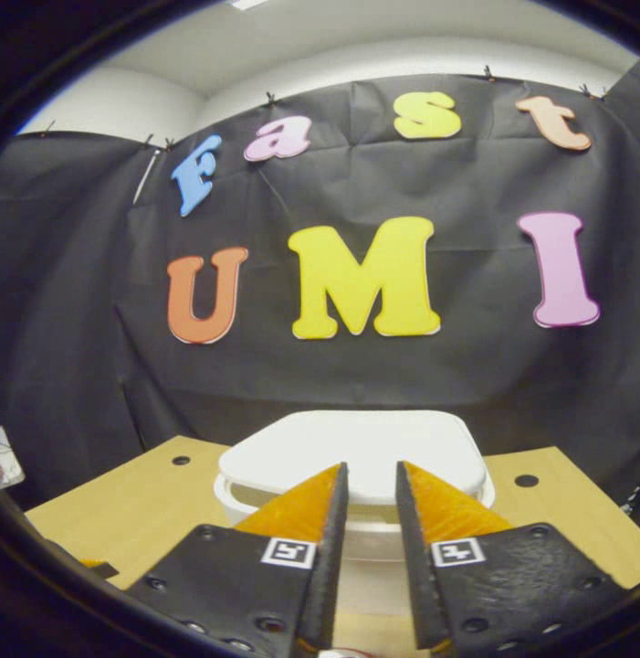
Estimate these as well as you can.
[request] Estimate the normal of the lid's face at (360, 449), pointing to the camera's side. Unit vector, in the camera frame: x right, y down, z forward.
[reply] x=-0.04, y=-1.00, z=-0.01
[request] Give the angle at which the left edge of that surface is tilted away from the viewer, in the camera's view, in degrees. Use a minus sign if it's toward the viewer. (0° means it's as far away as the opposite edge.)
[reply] 6
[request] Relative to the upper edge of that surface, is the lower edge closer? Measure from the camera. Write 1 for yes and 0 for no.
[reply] 1
